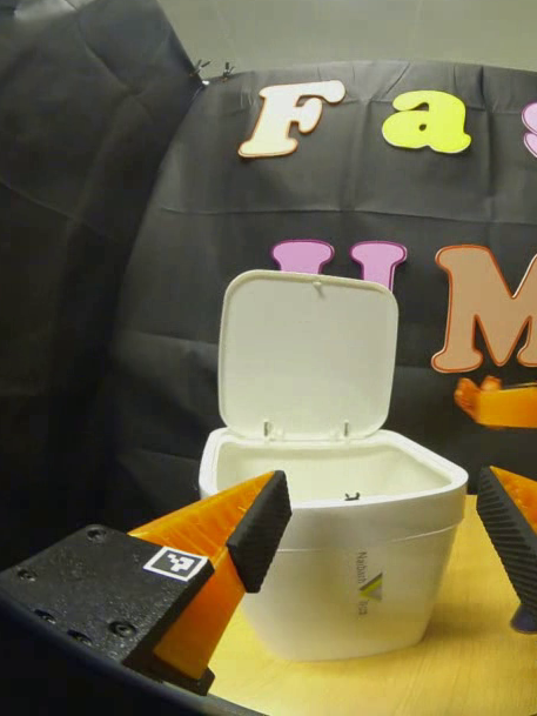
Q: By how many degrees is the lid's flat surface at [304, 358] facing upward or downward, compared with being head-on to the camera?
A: 12° down
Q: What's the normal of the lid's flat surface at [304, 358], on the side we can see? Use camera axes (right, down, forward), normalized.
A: x=0.06, y=0.21, z=-0.97
